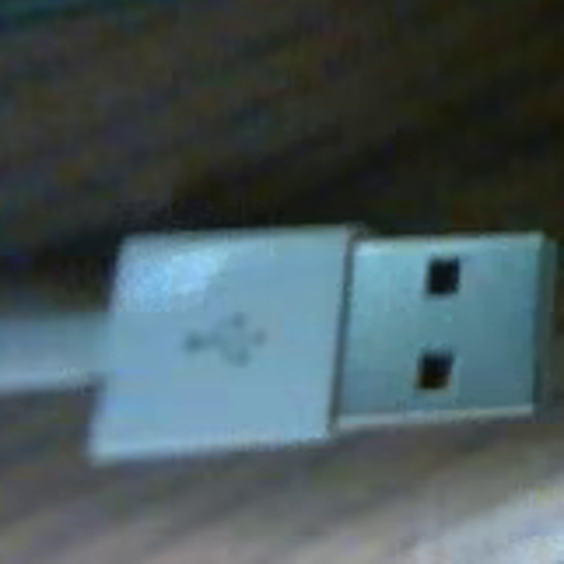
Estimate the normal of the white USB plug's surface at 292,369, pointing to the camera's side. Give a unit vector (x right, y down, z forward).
(-0.32, 0.37, -0.87)
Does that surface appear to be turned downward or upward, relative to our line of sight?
down
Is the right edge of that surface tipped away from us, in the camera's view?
no
